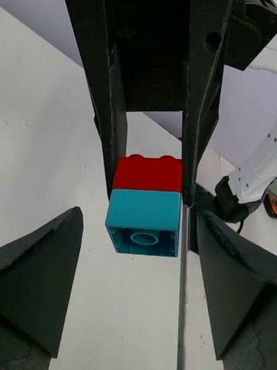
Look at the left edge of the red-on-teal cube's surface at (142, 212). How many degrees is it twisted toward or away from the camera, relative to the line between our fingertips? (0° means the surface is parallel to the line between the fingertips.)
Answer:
2 degrees away.
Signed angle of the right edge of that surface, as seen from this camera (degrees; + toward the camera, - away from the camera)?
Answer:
3
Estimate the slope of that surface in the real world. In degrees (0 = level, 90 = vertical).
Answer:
41 degrees.
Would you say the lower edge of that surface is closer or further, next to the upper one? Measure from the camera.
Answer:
Closer.
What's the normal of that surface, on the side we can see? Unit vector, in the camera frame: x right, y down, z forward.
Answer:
x=-0.06, y=-0.60, z=-0.80
